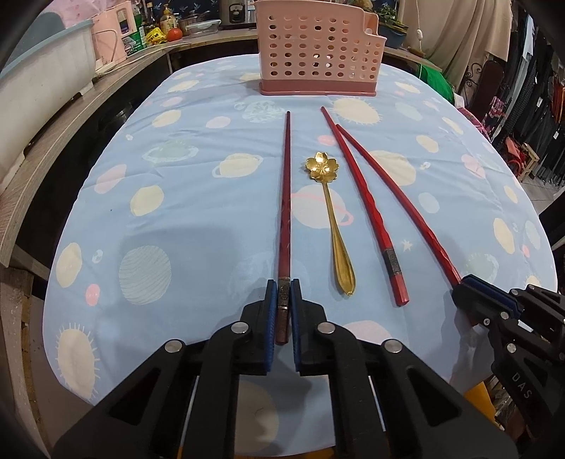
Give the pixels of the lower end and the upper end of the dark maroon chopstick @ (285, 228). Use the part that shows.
(282, 344) and (287, 111)
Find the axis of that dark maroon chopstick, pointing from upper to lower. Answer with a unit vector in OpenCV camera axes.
x=-0.03, y=0.84, z=-0.54
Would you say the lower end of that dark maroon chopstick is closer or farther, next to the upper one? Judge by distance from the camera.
closer
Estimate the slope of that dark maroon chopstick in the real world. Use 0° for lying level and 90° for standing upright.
1°
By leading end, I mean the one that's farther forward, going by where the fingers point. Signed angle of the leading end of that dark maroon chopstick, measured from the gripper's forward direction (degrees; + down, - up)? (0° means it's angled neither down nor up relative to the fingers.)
-42
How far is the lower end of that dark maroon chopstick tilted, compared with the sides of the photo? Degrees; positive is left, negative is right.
1
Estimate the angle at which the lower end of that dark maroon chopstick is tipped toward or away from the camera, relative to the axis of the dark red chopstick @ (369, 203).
1° toward
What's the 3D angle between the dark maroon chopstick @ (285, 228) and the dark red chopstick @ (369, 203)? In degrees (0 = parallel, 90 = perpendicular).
8°
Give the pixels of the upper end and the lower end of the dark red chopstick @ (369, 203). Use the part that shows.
(321, 107) and (403, 305)
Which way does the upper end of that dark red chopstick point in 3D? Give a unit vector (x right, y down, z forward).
x=-0.11, y=-0.85, z=0.52
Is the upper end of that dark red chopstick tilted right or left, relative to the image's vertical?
left
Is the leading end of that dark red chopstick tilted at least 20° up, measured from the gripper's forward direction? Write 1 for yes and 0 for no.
1
